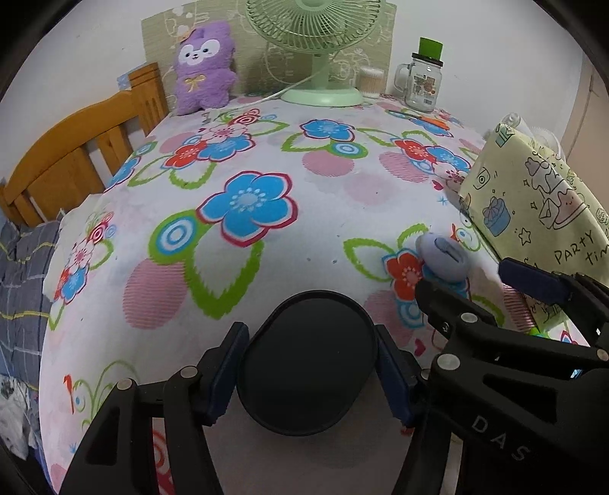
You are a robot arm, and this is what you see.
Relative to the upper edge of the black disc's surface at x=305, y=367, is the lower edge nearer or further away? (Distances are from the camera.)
nearer

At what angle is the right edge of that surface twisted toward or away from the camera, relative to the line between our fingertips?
toward by 2 degrees

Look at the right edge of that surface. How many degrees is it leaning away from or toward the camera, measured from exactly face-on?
toward by 1 degree

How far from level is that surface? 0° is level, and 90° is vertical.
5 degrees

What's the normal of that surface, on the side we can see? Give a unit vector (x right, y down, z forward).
[-0.03, -0.69, -0.72]

